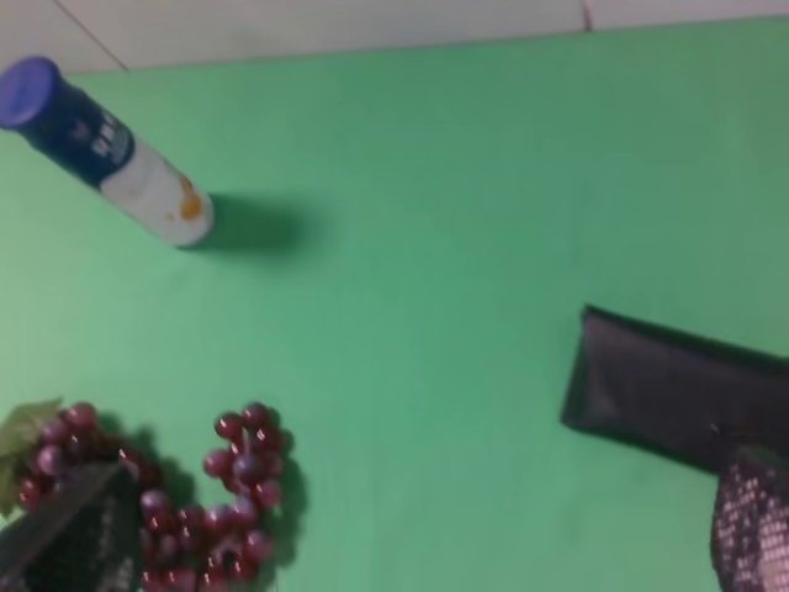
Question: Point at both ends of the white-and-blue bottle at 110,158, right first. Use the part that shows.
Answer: 209,231 and 0,76

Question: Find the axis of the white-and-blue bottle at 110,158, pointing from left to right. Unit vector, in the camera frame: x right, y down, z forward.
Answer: [0.40, 0.38, 0.84]

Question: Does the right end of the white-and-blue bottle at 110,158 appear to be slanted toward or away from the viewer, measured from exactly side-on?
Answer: away

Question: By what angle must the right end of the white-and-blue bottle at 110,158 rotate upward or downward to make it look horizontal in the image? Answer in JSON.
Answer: {"turn": "up", "degrees": 36}

